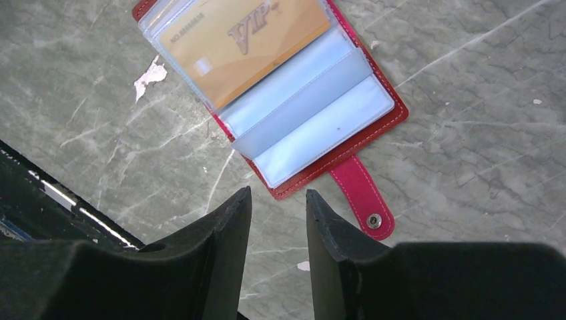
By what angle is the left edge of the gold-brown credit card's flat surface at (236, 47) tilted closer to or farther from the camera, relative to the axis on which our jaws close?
1° farther

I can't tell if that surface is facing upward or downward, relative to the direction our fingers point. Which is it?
Up

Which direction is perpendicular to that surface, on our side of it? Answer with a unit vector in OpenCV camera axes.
(-0.05, 0.43, -0.90)

